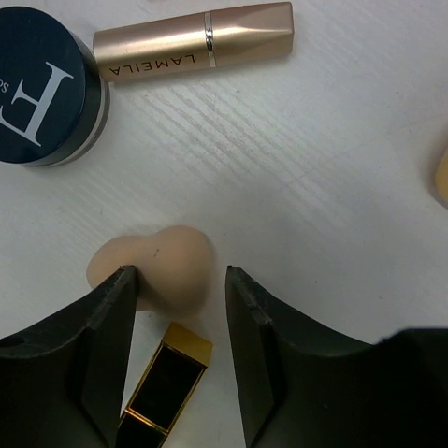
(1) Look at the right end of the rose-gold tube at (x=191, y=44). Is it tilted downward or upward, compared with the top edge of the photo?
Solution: Up.
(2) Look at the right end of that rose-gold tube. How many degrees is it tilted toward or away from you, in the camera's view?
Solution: 7° toward.
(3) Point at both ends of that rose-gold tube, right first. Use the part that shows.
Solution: (x=294, y=29) and (x=94, y=59)
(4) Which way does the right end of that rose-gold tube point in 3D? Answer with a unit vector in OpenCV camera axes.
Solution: [1.00, -0.06, -0.07]
